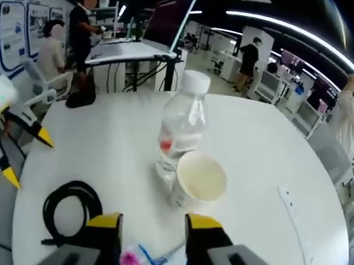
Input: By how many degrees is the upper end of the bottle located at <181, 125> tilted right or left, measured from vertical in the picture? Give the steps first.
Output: Ends: upper <198, 72>; lower <161, 177>
Result: right by 19°
